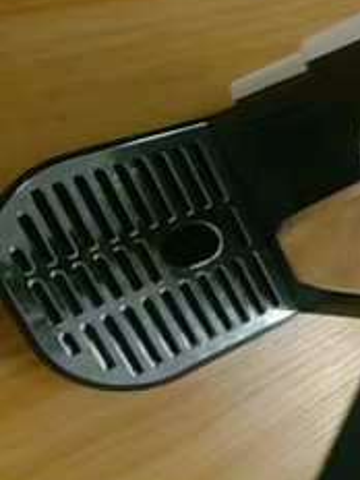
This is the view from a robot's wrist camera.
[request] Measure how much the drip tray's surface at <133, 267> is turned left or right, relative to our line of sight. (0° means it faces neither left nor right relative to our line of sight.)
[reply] Right by 12 deg.
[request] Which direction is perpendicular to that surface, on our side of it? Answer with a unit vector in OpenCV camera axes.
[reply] x=0.25, y=0.00, z=-0.97
